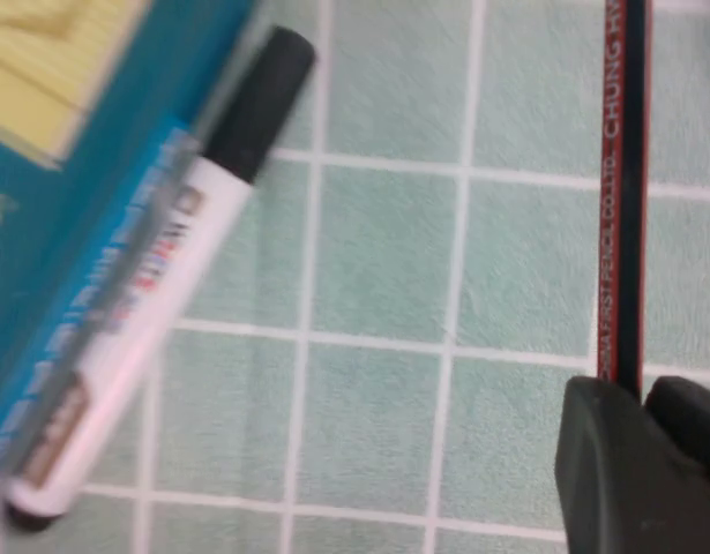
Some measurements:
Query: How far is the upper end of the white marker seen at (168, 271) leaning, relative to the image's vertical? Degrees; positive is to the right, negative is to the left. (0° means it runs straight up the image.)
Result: 30
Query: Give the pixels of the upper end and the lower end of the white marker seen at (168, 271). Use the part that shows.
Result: (300, 37) and (22, 527)
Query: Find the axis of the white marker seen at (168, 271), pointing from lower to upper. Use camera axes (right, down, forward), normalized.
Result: x=0.51, y=-0.86, z=-0.07
